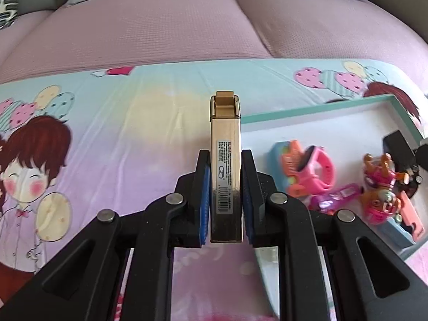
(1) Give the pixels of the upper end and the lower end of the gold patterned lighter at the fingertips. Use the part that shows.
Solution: (224, 91) and (227, 242)
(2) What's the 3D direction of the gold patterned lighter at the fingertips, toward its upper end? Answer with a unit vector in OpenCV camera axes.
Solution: x=0.00, y=-0.98, z=0.21
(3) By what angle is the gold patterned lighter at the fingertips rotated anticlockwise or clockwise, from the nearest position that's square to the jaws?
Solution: Anticlockwise by 1 degree
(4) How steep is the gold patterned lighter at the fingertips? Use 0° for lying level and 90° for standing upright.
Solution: 15 degrees
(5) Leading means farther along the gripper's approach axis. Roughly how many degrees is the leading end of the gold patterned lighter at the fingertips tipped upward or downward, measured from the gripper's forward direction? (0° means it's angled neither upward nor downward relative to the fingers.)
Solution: Up by 47 degrees
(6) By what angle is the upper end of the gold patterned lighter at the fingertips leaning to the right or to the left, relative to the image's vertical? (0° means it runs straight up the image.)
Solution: Left by 1 degree
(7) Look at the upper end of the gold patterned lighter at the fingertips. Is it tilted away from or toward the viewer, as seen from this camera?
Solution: Away
